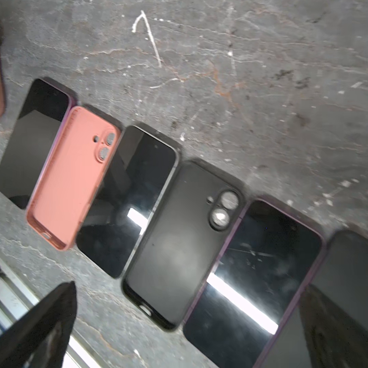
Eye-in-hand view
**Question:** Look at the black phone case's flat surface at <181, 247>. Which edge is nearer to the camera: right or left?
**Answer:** The right edge

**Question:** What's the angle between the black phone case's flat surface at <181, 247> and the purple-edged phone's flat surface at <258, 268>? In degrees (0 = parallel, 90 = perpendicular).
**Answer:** 2 degrees

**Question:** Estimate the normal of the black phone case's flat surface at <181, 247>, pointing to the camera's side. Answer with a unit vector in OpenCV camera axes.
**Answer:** [-0.29, 0.01, -0.96]

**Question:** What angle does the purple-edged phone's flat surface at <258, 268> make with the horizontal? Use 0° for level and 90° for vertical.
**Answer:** 2 degrees

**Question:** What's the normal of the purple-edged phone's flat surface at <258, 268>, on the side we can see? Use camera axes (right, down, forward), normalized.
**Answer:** [-0.30, 0.03, -0.95]

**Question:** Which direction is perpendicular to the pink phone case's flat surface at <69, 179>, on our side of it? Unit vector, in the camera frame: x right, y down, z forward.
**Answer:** [-0.29, 0.02, -0.96]

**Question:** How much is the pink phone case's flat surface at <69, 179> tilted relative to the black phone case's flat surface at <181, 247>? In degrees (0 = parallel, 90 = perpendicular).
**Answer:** 0 degrees

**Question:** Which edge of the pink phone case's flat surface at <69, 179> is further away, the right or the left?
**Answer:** The left edge

